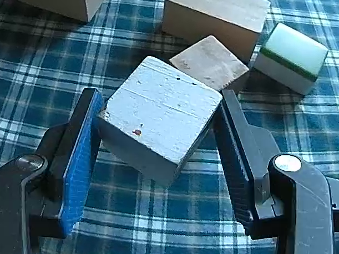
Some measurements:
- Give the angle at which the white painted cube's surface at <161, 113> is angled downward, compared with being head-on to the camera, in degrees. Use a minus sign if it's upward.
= -25
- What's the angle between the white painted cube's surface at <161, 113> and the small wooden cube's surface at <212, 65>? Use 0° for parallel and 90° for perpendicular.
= 4 deg
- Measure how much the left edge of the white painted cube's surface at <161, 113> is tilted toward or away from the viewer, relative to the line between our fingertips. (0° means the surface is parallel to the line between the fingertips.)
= 2 deg toward
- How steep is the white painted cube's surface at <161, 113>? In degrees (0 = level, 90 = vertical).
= 4 deg
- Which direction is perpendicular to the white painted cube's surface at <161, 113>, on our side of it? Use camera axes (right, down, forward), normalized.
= x=0.09, y=-0.39, z=-0.92
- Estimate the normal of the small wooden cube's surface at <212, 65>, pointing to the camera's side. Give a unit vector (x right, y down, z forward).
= x=0.05, y=-0.45, z=-0.89
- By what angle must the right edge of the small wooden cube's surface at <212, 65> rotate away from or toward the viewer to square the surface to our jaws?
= 0 deg
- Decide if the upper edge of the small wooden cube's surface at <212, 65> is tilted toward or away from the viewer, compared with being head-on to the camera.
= away
